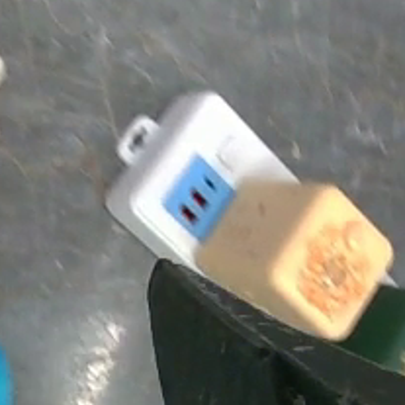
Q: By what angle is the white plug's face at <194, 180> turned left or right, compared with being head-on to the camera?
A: Right by 36°
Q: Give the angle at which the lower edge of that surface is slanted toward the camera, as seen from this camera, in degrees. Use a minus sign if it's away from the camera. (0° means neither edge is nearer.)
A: -3
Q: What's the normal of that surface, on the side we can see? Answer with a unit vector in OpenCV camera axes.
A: (0.59, 0.06, -0.80)
